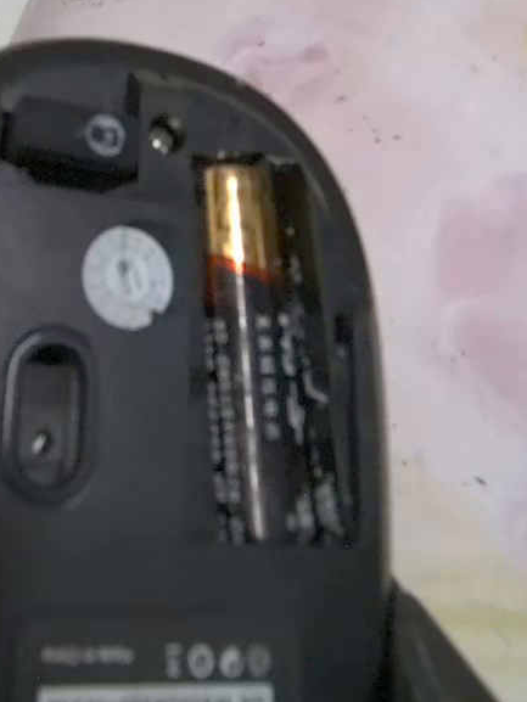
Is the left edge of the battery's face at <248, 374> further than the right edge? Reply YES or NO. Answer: NO
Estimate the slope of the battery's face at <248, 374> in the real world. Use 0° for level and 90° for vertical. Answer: 28 degrees
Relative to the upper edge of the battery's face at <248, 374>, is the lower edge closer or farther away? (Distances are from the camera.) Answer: closer
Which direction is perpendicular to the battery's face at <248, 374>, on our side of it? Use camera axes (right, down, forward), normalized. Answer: (0.51, -0.18, -0.84)
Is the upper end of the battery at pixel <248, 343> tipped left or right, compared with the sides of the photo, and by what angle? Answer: left by 3 degrees
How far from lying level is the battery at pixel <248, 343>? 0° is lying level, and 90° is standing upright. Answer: 1 degree
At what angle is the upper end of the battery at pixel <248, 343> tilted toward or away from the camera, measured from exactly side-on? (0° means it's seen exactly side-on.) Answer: away by 12 degrees
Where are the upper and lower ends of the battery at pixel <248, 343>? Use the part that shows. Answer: <238, 160> and <260, 542>
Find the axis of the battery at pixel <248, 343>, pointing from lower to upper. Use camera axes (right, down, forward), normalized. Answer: (-0.05, -0.98, 0.19)
